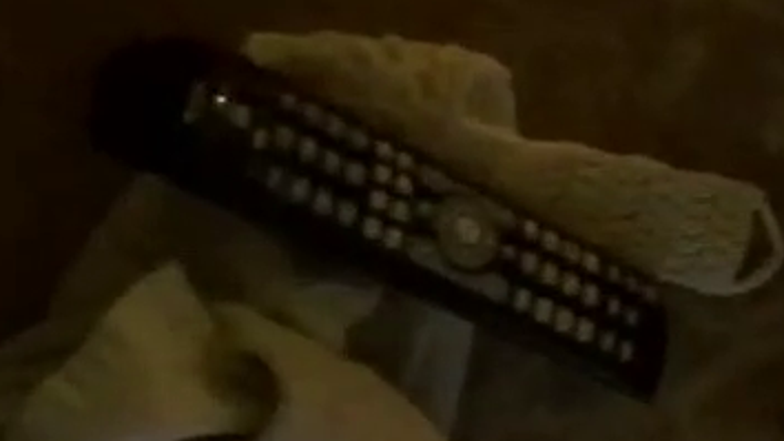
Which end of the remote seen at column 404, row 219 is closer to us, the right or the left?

Left

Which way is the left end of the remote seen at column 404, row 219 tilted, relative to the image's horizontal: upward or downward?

Up

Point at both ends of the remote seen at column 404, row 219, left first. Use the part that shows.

column 102, row 68 and column 673, row 353

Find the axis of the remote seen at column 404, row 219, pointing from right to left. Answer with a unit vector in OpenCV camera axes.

[-0.81, -0.40, -0.43]

